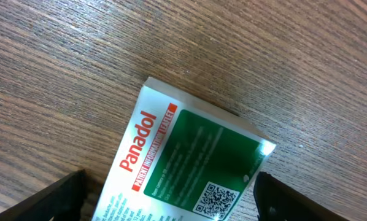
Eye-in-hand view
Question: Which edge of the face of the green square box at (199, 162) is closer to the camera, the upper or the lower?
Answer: Upper.

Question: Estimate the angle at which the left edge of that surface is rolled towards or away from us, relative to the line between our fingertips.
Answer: 2° towards.

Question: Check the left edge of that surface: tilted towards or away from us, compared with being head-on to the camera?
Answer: Towards.

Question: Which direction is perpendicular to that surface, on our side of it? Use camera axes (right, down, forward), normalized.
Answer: (0.10, 0.26, -0.96)

